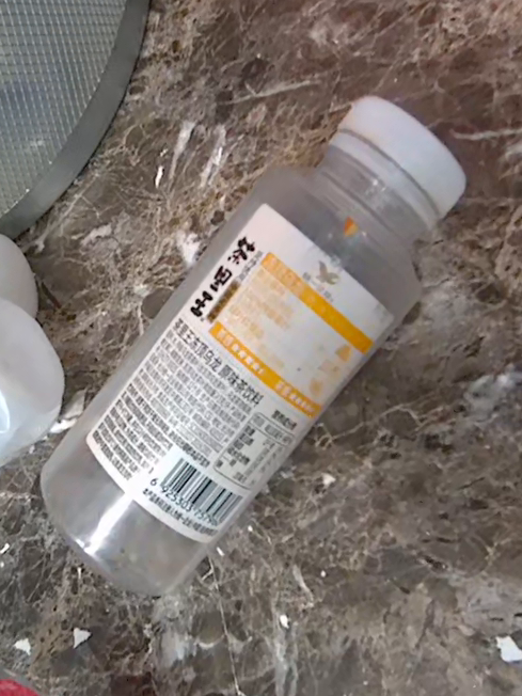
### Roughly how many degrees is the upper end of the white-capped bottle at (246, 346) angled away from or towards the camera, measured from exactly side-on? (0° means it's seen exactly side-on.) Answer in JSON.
{"direction": "towards", "degrees": 4}

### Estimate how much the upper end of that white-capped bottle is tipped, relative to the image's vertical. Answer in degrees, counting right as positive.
38

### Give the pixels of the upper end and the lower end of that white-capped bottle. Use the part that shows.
(421, 123) and (82, 557)

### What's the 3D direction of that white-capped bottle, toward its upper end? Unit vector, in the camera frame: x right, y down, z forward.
(0.64, -0.77, -0.05)

